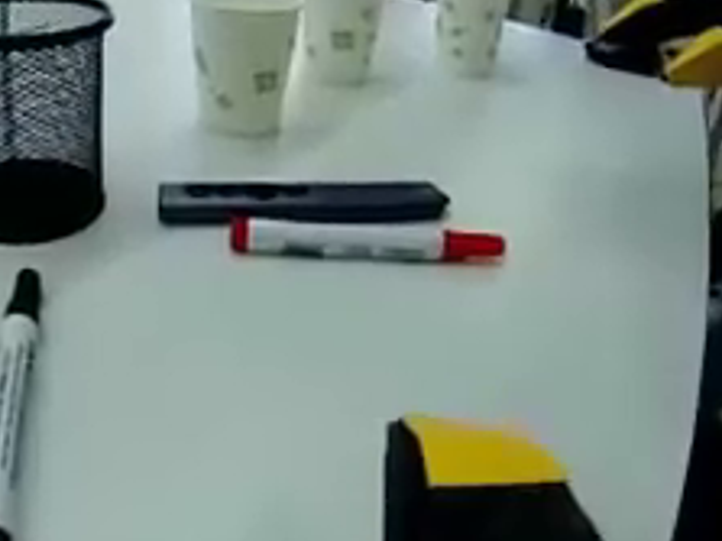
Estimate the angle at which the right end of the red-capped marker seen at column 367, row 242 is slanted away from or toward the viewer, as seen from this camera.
Away by 13 degrees.
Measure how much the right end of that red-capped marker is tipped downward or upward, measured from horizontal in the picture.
Down by 2 degrees.
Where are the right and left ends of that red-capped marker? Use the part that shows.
column 503, row 246 and column 230, row 235
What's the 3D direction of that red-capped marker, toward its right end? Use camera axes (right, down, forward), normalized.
[0.98, 0.05, 0.21]
